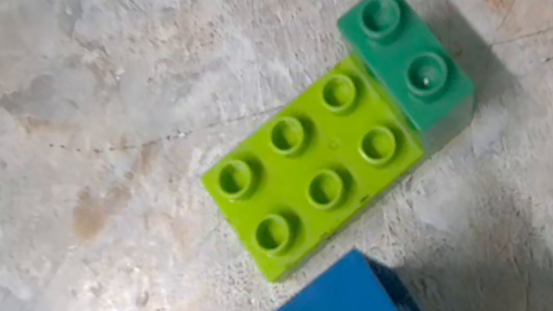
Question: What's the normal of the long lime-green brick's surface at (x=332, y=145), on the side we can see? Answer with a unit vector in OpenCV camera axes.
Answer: [-0.24, -0.17, -0.96]

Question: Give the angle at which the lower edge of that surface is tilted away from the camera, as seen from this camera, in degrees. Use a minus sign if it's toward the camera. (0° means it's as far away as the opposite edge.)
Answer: -11

